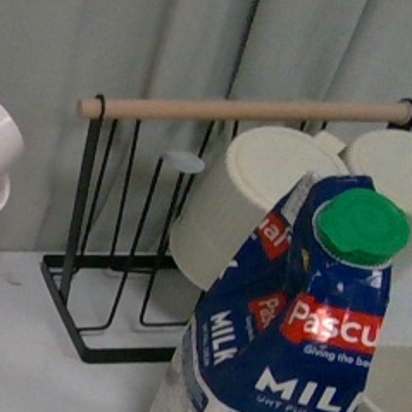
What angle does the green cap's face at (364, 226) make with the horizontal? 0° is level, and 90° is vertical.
36 degrees
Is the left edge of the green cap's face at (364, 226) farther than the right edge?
no
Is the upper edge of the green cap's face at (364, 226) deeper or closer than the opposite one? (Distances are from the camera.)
deeper
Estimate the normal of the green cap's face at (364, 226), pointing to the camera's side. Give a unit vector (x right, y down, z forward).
[0.10, -0.48, -0.87]
